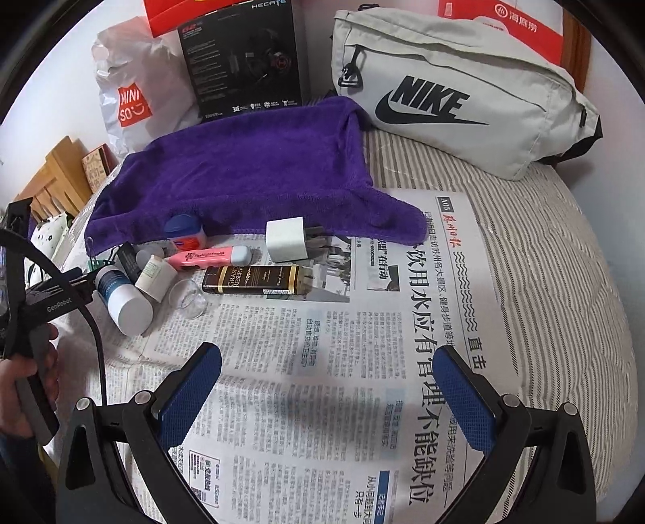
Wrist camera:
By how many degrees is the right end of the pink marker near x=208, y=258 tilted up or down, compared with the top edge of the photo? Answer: Up by 5°.
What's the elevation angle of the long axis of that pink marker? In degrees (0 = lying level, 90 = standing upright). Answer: 1°.
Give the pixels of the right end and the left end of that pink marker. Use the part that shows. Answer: x=251, y=254 and x=166, y=262
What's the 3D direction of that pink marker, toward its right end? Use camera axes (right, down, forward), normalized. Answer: [1.00, -0.06, -0.05]
